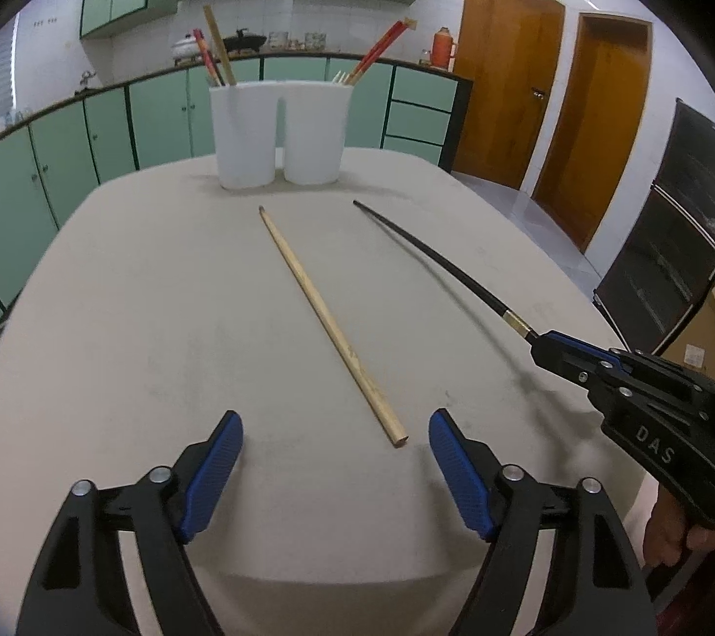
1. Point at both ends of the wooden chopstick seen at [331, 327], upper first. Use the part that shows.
[260, 208] and [402, 445]
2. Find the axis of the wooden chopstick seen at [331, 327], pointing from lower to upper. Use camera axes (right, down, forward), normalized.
x=-0.47, y=-0.68, z=0.56
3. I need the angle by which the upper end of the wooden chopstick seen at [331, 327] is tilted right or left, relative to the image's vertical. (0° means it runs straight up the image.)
Left by 31 deg.
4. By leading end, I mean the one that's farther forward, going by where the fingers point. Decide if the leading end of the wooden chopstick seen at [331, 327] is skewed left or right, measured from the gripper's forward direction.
Left.
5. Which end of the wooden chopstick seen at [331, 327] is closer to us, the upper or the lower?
Lower.
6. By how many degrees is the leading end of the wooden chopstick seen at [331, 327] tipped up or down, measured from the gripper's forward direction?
Up by 36 deg.
